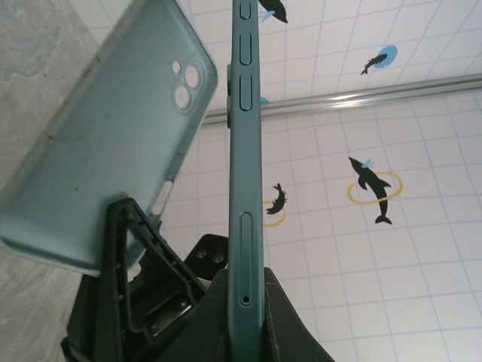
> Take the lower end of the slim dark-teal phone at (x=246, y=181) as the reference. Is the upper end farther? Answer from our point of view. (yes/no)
yes
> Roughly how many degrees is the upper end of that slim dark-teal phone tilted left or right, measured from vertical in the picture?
0°
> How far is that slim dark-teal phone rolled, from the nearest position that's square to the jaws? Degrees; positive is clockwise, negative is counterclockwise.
0
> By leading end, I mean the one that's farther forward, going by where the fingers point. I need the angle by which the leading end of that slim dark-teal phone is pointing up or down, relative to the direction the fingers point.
46° up
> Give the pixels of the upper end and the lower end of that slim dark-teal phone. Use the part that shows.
(x=244, y=0) and (x=247, y=361)
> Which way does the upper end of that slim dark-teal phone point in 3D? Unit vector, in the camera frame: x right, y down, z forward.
[0.00, -0.96, 0.29]
